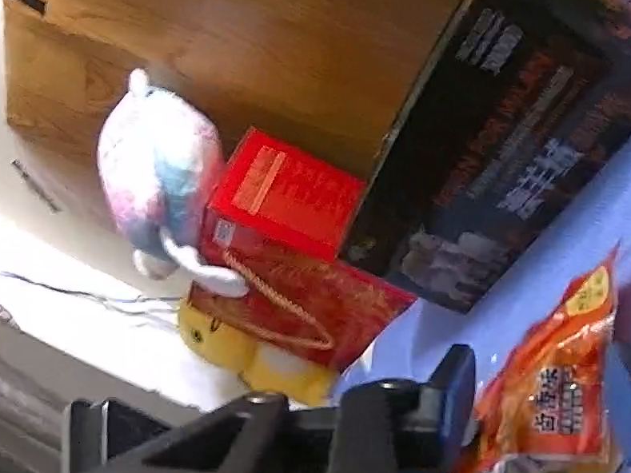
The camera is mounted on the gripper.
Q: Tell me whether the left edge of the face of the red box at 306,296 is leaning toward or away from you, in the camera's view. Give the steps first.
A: Normal (right, down, forward): x=-0.30, y=0.73, z=-0.61
Result: away
